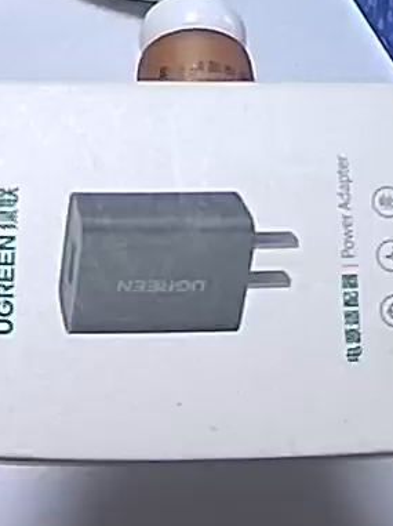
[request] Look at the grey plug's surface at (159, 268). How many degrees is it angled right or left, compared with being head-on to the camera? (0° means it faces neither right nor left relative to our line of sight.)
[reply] 1° right
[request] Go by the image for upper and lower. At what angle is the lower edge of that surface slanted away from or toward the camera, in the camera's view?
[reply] 15° toward the camera
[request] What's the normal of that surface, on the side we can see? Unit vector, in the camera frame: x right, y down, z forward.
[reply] [0.04, -0.27, -0.96]
